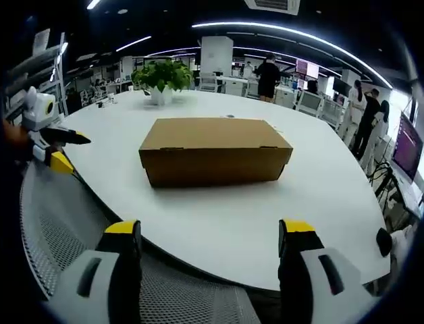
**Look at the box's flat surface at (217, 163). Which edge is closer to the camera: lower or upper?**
upper

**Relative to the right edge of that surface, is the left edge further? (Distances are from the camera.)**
no

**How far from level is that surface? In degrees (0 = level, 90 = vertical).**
88 degrees

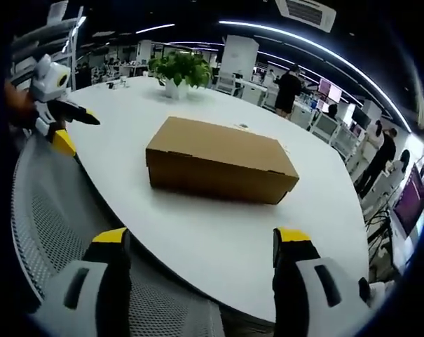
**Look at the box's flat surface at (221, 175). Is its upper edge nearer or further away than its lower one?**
nearer

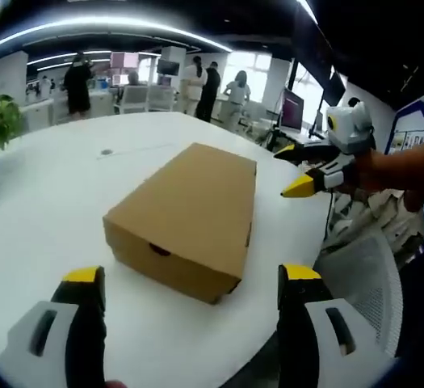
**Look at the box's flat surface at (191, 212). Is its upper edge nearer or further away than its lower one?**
further away

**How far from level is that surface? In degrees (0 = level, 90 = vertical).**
0 degrees

